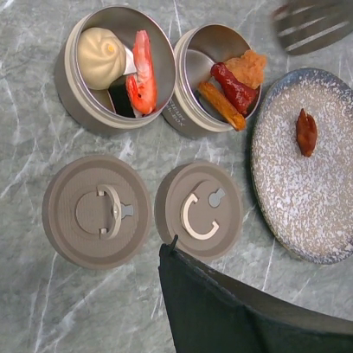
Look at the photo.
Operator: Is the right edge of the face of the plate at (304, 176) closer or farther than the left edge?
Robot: farther
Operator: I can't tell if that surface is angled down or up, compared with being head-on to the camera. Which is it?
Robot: up
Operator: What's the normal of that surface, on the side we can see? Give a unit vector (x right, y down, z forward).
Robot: x=0.62, y=-0.12, z=-0.77
